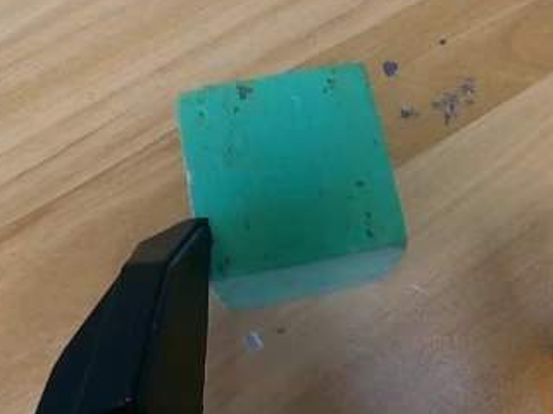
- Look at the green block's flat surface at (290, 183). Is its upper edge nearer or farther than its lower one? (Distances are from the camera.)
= Farther
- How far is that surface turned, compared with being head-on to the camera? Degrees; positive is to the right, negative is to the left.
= -3
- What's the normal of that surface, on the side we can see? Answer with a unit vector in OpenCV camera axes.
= (-0.06, -0.30, -0.95)
